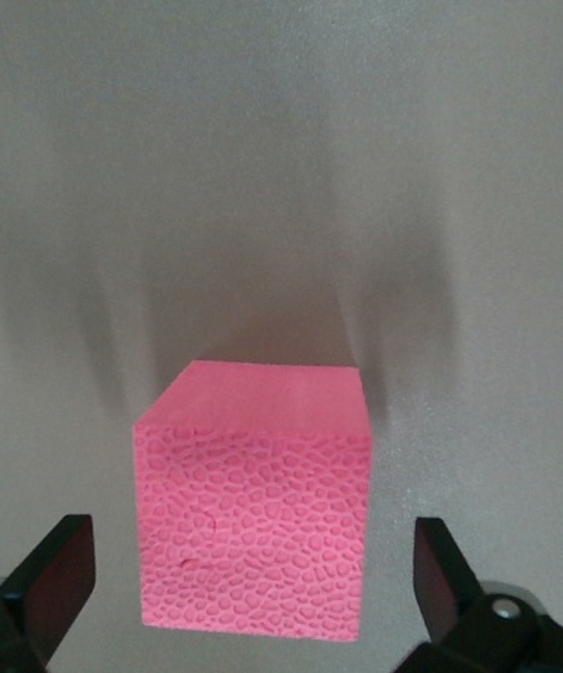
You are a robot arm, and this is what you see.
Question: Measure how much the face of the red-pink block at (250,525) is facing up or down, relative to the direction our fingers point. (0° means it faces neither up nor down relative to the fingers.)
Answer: down by 8 degrees

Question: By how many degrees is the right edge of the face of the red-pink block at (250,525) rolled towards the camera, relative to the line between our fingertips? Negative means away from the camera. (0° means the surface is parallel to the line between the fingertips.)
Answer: 4

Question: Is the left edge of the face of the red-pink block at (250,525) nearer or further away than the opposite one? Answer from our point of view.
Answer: further away

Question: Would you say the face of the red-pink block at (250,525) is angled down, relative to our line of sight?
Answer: yes

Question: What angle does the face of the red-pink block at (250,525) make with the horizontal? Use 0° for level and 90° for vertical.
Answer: 0 degrees

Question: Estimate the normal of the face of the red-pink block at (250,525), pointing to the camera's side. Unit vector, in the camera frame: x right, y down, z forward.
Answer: [-0.08, 0.21, -0.97]

